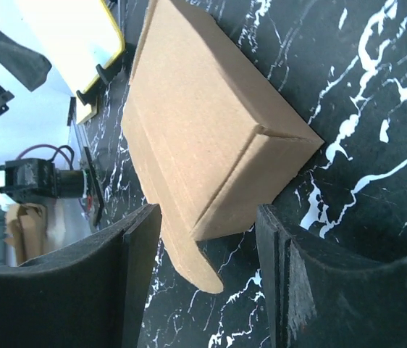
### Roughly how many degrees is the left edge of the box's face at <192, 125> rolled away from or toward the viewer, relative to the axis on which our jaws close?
away by 53°

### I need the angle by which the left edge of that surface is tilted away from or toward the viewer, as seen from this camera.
away by 58°

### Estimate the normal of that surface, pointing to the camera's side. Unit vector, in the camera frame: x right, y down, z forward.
x=-0.82, y=-0.02, z=-0.57

